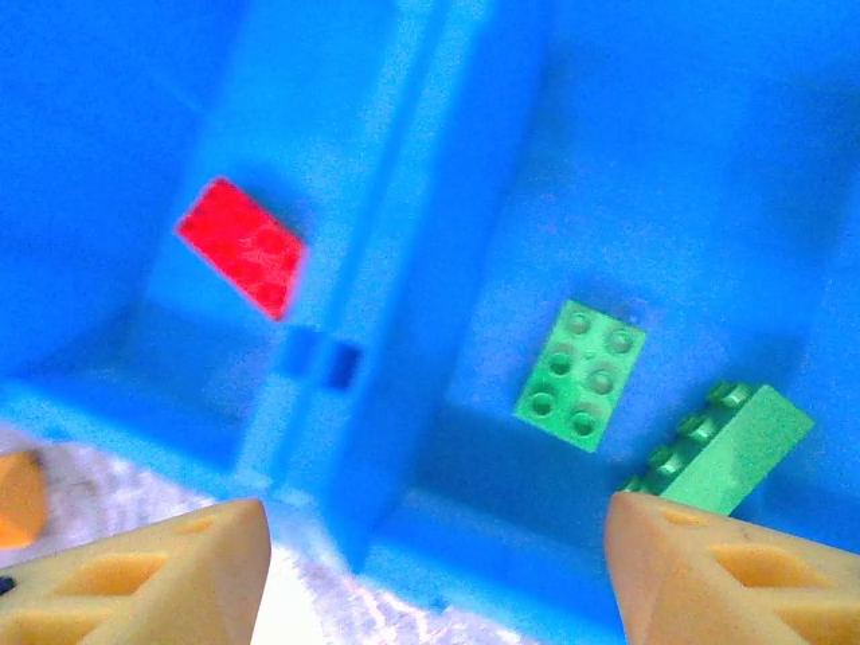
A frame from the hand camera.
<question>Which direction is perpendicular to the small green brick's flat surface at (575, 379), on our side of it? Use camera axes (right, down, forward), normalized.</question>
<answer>x=-0.20, y=-0.11, z=-0.97</answer>
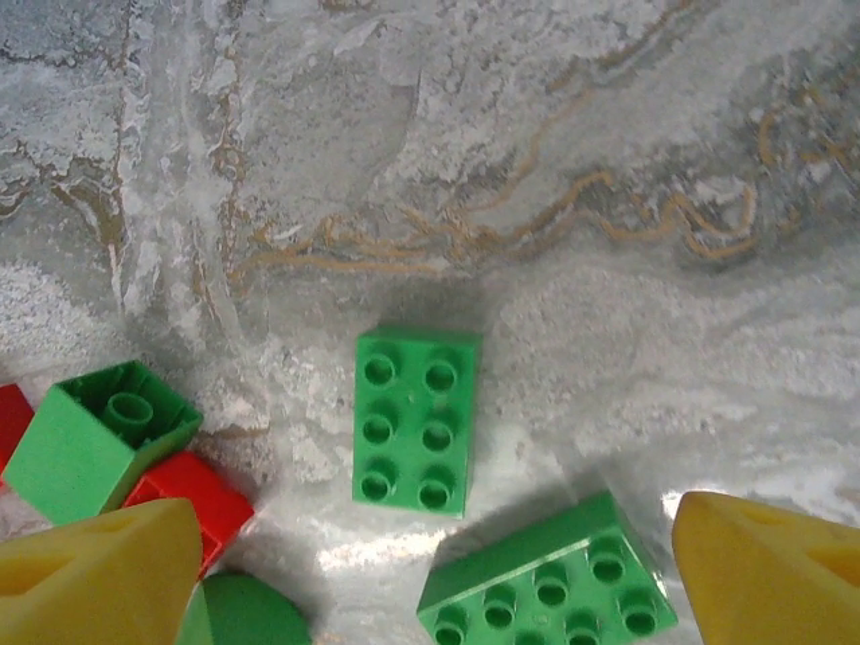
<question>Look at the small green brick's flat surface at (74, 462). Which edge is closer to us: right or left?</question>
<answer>right</answer>
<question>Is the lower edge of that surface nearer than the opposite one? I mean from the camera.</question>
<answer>no</answer>
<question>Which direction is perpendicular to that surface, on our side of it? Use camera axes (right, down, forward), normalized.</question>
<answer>x=-0.18, y=0.16, z=-0.97</answer>
